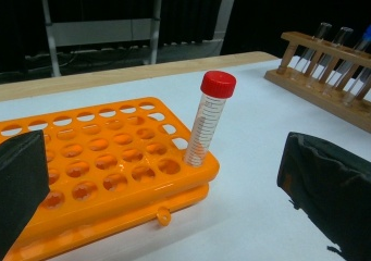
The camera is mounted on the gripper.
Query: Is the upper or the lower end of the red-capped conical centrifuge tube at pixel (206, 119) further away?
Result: The lower end
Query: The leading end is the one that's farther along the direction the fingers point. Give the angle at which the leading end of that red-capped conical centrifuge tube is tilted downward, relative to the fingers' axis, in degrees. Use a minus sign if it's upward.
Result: 68
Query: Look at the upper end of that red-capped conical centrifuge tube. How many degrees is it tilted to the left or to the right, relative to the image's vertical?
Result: To the right by 17°
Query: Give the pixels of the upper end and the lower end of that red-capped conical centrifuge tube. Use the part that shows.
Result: (221, 71) and (192, 165)
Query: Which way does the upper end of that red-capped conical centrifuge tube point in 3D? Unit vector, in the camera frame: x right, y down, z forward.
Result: (0.19, -0.78, -0.60)
